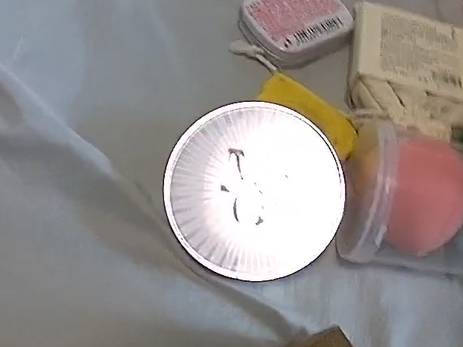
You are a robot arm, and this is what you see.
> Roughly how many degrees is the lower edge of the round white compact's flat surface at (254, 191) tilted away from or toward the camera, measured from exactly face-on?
10° toward the camera
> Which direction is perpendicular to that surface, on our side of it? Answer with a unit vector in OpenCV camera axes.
[-0.03, -0.21, -0.98]
